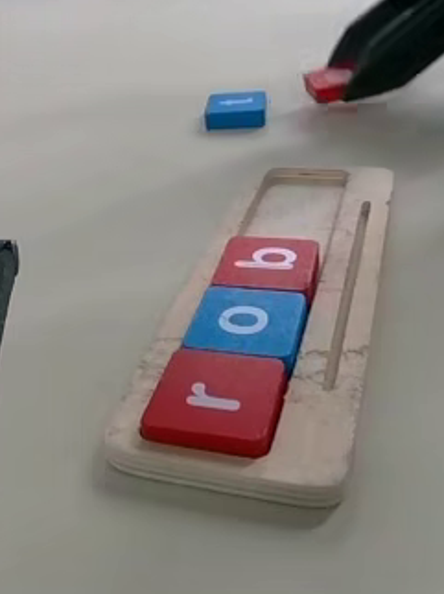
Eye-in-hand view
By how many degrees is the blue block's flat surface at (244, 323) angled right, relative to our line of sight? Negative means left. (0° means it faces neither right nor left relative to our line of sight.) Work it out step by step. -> Normal (right, down, forward): (-0.06, -0.83, -0.56)
Result: -4
